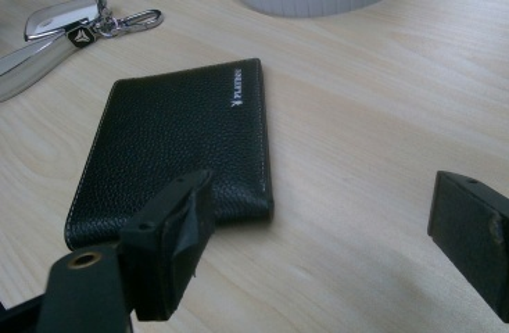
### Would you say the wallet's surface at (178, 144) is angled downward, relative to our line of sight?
No

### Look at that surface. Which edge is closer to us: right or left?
The right edge

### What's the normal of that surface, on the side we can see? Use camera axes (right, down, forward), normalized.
[-0.23, -0.53, -0.82]

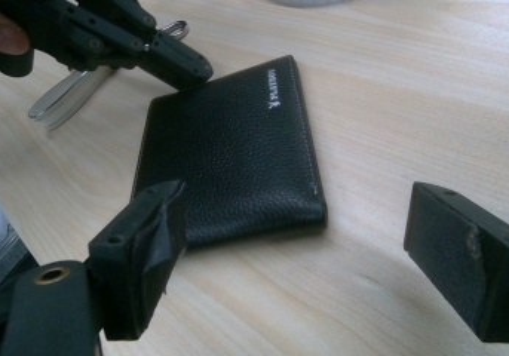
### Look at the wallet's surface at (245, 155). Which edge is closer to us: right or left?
The right edge

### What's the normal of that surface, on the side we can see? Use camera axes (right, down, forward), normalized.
[-0.34, -0.50, -0.80]

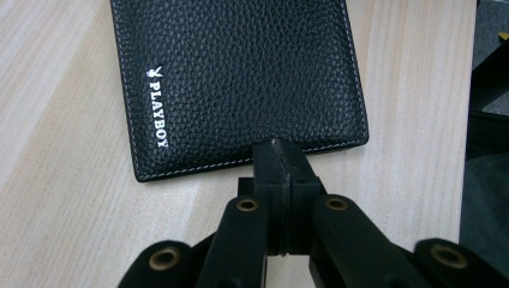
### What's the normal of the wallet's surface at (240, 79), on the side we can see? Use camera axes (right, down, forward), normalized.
[0.06, -0.17, -0.98]

